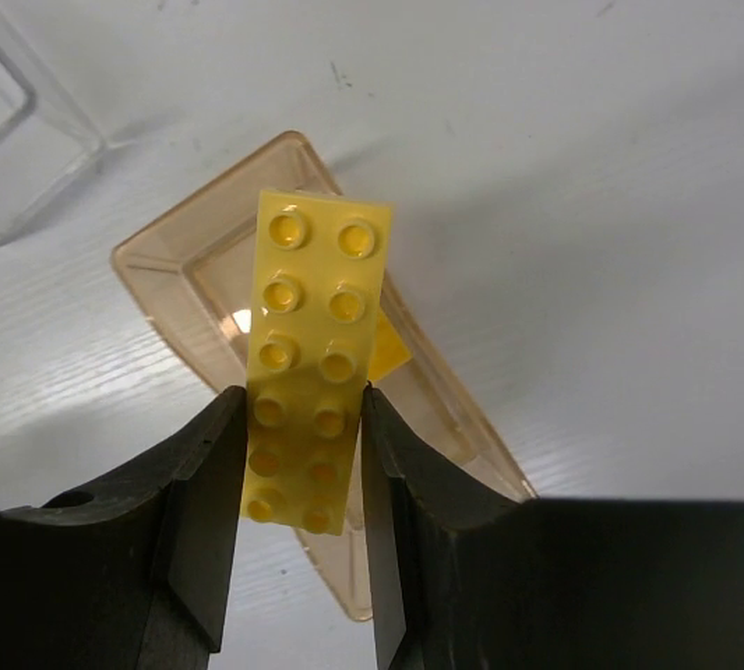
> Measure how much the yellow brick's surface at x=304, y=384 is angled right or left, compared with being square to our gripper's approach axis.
Left by 2°
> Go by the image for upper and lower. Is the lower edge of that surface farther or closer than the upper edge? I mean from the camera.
Farther
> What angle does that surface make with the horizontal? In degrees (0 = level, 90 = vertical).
11°
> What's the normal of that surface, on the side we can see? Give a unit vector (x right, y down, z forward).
(0.05, 0.27, -0.96)
